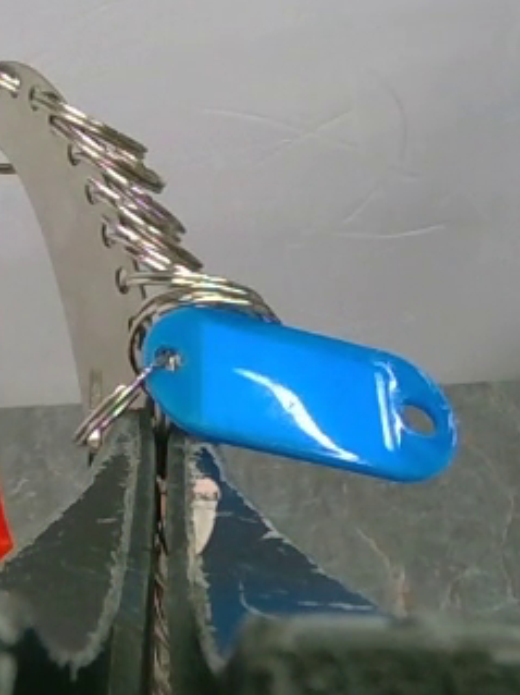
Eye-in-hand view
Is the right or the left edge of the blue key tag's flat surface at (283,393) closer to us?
left
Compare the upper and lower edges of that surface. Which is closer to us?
lower
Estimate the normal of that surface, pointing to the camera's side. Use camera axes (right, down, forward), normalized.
x=0.14, y=-0.21, z=-0.97
